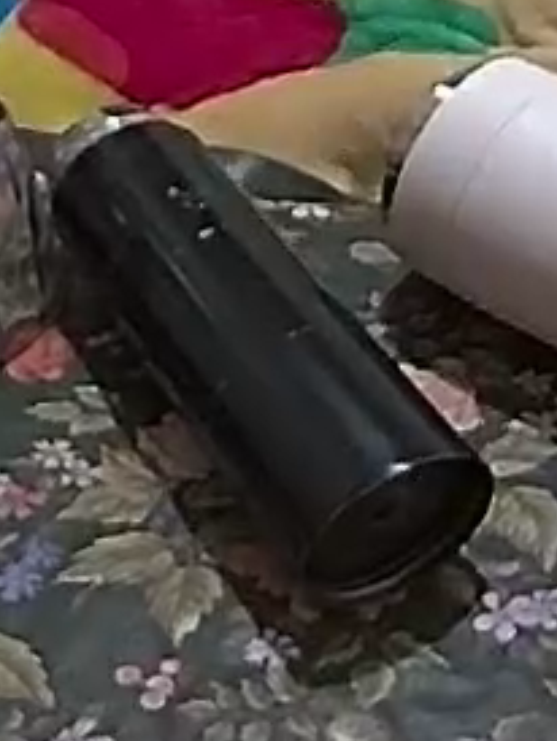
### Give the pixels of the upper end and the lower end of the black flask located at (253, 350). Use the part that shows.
(89, 121) and (422, 571)

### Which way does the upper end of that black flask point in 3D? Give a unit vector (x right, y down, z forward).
x=-0.46, y=-0.64, z=0.62

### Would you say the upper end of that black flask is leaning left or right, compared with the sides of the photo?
Left.

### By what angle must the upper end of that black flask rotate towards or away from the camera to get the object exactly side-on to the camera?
Turn it towards the camera by 40 degrees.

